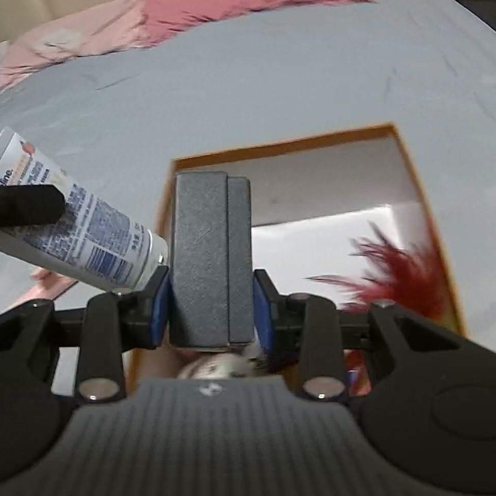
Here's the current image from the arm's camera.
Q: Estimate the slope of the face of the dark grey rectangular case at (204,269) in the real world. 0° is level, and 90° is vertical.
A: 27 degrees
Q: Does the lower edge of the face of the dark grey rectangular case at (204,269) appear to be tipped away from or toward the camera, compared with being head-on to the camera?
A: Toward
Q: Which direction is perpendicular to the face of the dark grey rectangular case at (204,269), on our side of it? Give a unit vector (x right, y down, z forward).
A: [0.13, -0.30, -0.94]
